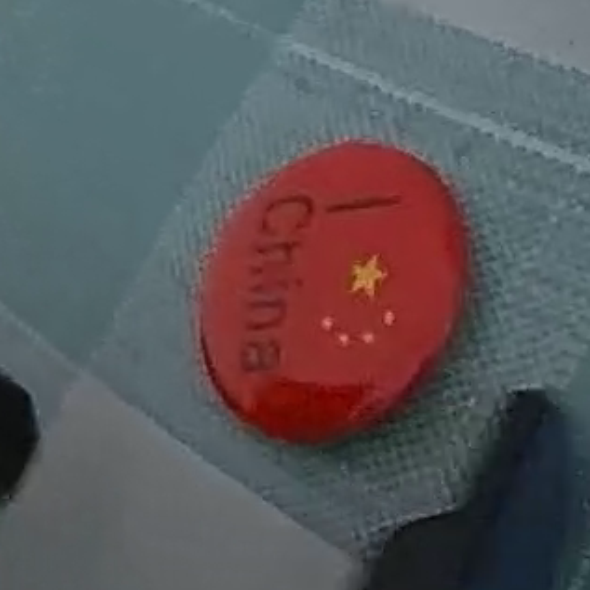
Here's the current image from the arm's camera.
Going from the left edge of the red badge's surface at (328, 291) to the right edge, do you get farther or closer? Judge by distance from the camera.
Closer.
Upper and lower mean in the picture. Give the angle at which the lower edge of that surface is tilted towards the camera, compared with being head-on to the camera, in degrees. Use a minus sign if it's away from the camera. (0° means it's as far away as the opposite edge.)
26
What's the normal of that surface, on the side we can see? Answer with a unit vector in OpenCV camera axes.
x=-0.53, y=-0.37, z=-0.76
